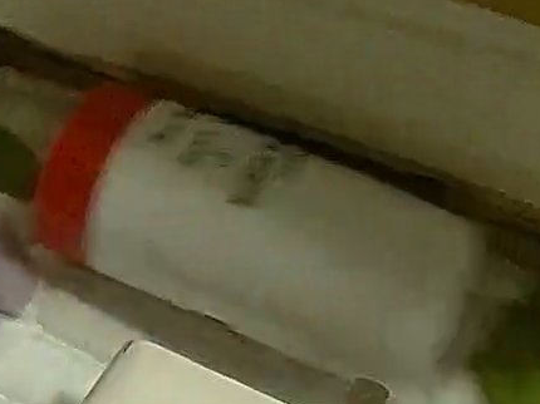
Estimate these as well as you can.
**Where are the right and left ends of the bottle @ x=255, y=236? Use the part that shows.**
x=459, y=328 and x=50, y=147

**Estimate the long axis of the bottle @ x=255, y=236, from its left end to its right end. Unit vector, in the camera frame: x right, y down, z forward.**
x=0.91, y=0.39, z=-0.14

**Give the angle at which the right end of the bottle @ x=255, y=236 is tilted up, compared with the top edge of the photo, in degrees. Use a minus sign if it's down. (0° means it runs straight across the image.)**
-24

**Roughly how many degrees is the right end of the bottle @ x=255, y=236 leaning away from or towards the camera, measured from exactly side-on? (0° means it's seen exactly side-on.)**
Towards the camera by 9 degrees

